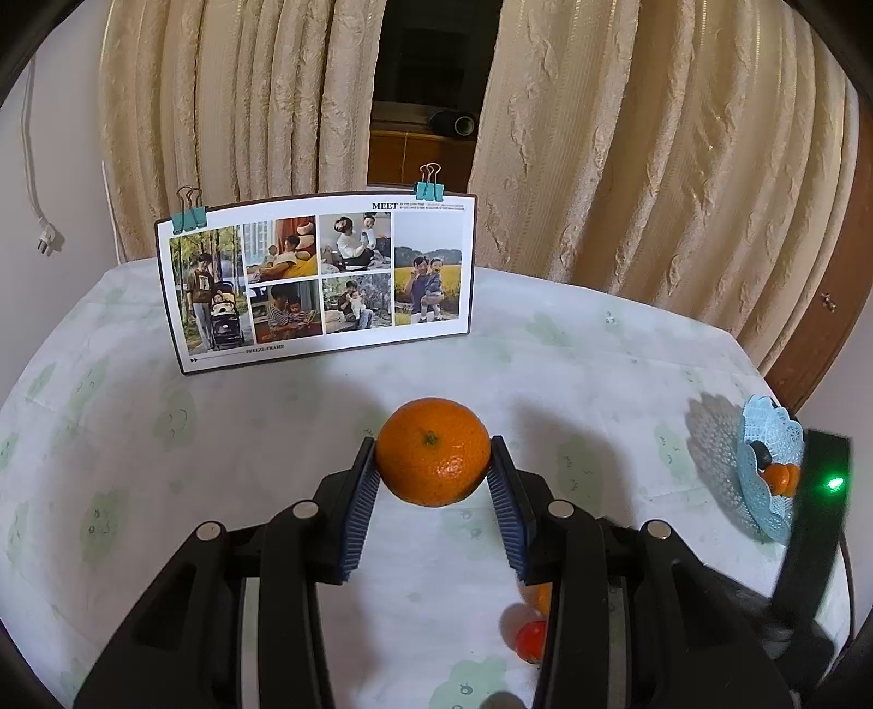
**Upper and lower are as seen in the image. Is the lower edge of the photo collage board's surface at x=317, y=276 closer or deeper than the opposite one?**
Deeper.

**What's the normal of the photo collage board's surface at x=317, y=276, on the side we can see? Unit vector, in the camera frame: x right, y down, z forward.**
(0.38, 0.40, -0.83)

